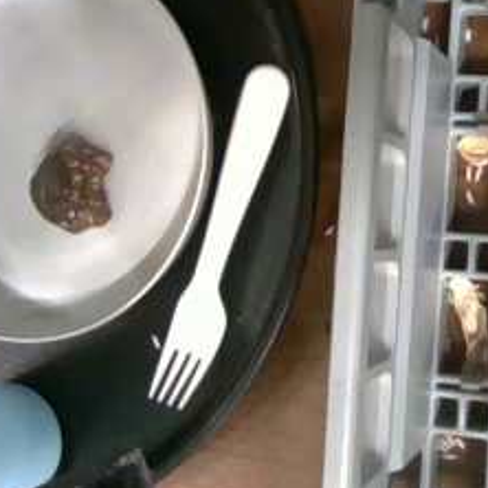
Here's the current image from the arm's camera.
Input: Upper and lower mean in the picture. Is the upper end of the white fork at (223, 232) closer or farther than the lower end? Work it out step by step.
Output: Ends: upper (272, 66); lower (171, 406)
Axis, lower to upper (right, down, forward): x=0.27, y=-0.95, z=-0.19
Result: Closer
